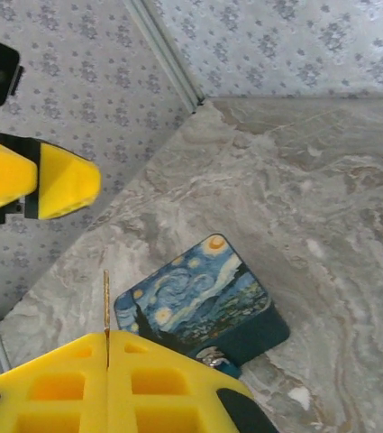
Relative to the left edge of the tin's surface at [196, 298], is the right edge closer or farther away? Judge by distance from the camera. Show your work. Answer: Normal (right, down, forward): [-0.43, -0.62, -0.65]
Result: closer
